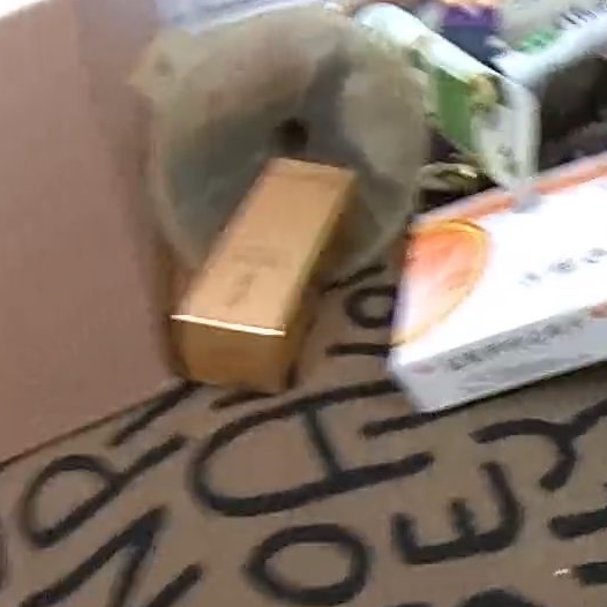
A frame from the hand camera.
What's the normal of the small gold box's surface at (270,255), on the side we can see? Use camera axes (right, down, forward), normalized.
[0.01, -0.74, -0.67]
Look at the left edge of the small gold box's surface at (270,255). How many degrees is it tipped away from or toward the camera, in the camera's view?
0 deg.
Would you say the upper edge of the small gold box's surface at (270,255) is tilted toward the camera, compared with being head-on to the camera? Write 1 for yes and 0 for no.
0
